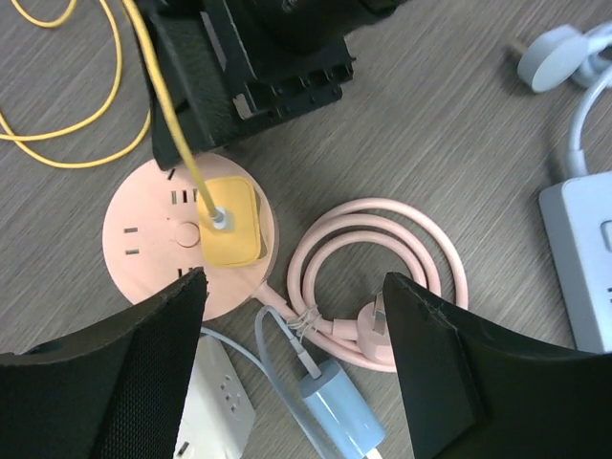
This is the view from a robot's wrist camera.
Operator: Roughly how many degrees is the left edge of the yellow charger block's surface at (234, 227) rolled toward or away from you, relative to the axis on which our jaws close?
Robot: away by 5 deg
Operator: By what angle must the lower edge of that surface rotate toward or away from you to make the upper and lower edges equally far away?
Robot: 0 deg
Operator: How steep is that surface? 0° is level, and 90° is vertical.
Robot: 7 deg
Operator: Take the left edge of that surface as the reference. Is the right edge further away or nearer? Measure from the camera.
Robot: nearer
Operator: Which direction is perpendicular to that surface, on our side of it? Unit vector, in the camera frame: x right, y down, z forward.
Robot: (-0.08, 0.01, -1.00)
